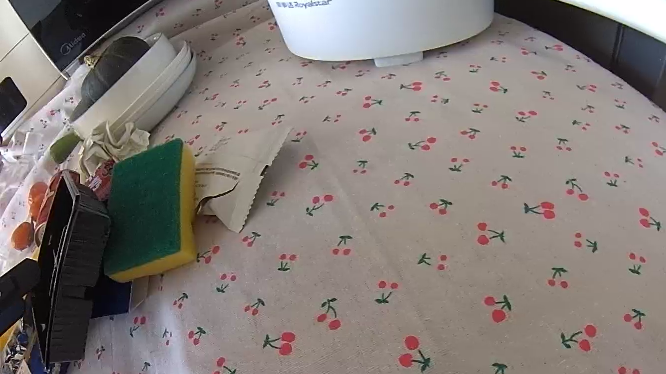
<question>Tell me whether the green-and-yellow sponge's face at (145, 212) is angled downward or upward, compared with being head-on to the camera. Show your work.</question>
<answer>Normal (right, down, forward): (-0.07, -0.45, -0.89)
Result: up</answer>
